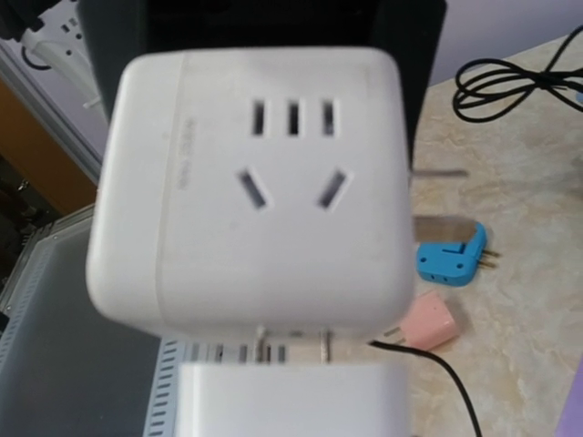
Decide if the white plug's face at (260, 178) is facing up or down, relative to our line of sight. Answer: Up
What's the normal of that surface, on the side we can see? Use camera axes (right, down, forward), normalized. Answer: (-0.05, -0.40, -0.92)
